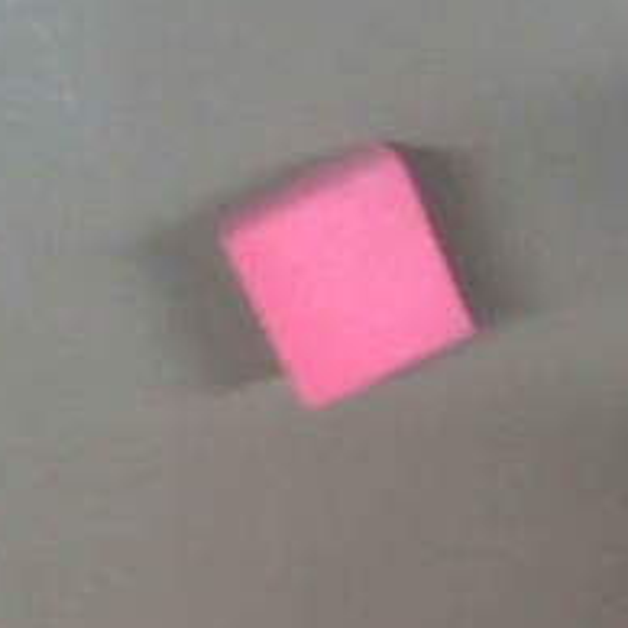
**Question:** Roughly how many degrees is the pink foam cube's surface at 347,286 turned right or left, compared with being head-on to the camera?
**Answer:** 3° right

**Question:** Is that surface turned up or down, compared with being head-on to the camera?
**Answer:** Down

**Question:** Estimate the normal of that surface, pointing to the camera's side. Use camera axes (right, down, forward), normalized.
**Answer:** (0.04, 0.18, -0.98)

